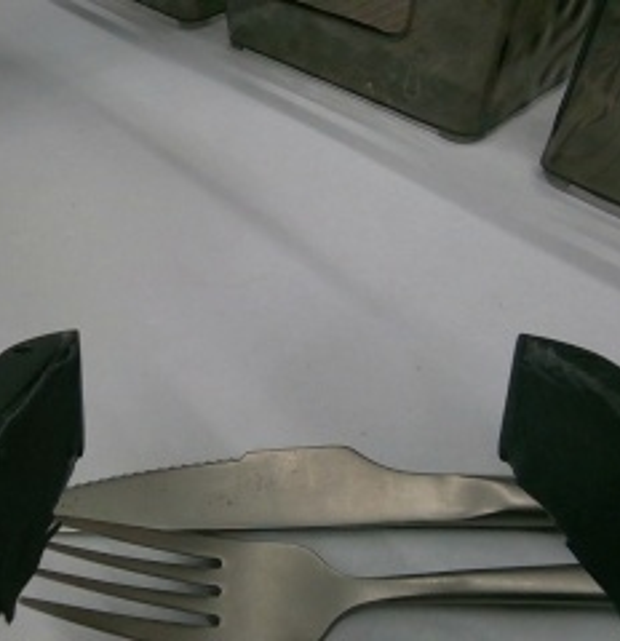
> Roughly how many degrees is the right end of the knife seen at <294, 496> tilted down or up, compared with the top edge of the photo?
0 degrees
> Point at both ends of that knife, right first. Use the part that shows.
<547, 495> and <58, 495>
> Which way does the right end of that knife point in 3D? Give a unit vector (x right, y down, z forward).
(1.00, -0.03, 0.01)
